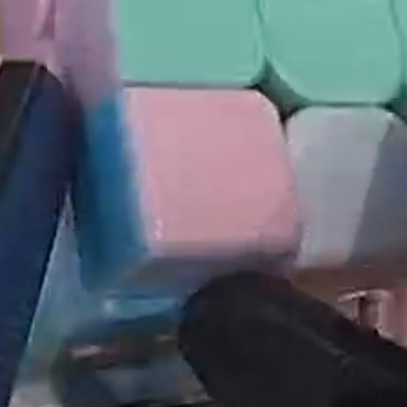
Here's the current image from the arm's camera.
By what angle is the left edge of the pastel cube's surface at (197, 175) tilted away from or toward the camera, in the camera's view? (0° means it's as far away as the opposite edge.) 19 deg toward.
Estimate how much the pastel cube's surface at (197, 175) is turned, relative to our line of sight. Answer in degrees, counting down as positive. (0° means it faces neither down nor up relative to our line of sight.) -15
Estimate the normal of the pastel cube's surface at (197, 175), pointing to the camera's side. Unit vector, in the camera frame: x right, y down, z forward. [0.32, -0.23, -0.92]
